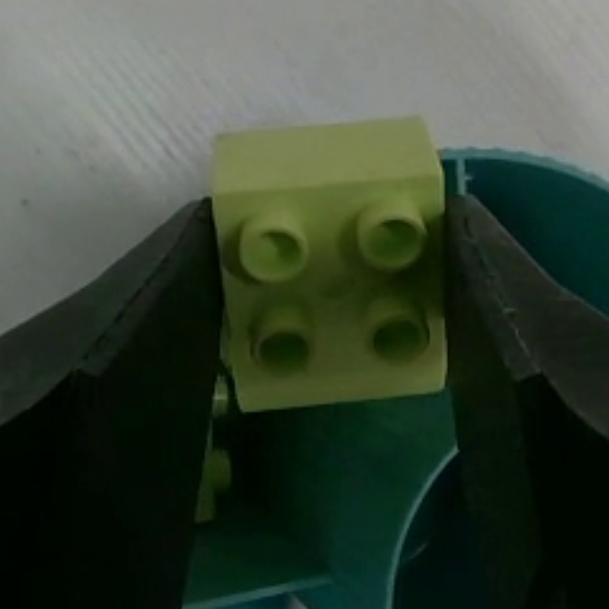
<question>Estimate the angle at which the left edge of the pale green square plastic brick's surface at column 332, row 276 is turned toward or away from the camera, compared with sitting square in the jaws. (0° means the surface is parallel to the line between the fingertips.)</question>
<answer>6 deg toward.</answer>
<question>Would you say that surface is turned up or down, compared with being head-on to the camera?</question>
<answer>Down.</answer>
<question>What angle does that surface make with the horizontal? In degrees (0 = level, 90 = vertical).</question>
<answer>30 deg.</answer>
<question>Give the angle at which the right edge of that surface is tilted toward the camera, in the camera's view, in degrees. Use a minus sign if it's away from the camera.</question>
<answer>-5</answer>
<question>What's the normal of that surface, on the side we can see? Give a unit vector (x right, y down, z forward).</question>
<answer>[0.05, 0.53, -0.85]</answer>
